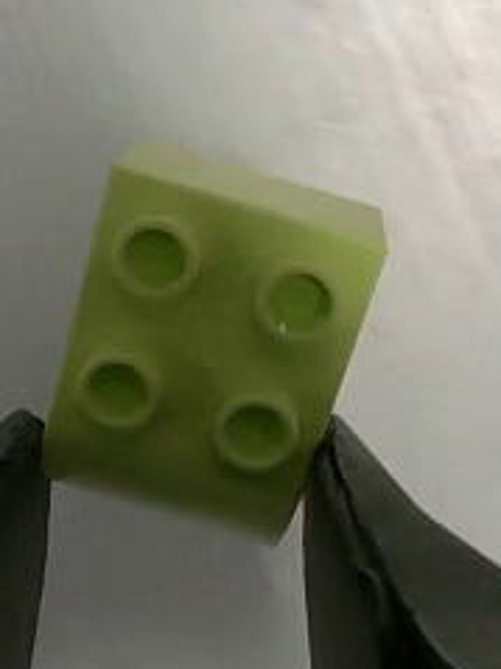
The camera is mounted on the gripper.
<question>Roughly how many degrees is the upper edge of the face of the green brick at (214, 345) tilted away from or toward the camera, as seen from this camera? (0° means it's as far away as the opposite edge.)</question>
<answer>19 degrees toward.</answer>
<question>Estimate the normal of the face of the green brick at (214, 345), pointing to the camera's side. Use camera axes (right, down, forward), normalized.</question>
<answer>(-0.05, 0.31, -0.95)</answer>
